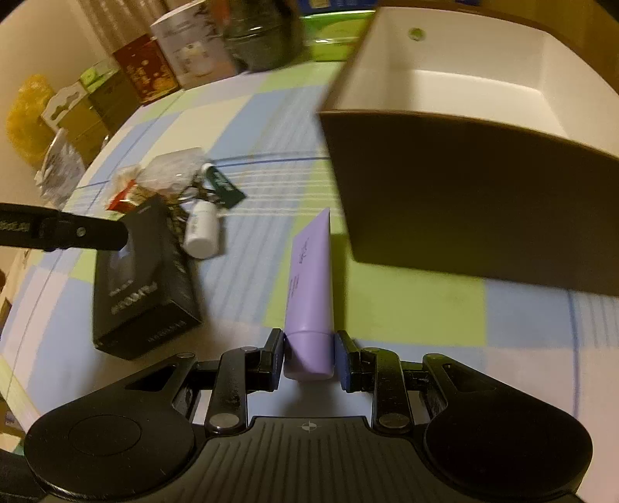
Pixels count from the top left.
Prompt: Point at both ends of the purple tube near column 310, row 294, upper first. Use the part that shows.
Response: column 309, row 208 and column 310, row 379

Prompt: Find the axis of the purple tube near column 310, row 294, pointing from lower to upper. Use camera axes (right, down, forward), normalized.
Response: (0.00, -0.77, 0.64)

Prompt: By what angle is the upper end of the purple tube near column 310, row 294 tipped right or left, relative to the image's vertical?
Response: 0 degrees

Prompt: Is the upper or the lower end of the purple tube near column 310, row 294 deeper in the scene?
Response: the upper end

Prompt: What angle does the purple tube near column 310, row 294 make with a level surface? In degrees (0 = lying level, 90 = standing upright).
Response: 6 degrees

